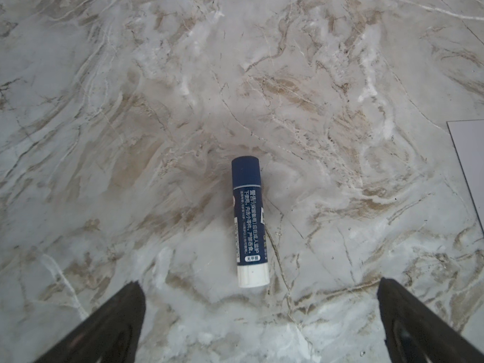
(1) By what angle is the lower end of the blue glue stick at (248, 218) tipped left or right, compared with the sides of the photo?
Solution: Right by 4 deg.
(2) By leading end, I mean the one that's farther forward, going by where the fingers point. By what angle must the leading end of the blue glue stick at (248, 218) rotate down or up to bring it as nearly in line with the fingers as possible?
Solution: Turn it down by 45 deg.
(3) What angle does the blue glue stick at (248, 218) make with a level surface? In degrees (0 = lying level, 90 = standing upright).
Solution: 0 deg.
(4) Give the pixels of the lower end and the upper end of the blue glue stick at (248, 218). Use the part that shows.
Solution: (253, 287) and (244, 156)
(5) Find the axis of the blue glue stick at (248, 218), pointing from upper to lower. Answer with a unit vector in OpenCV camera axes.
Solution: x=0.07, y=0.97, z=-0.24
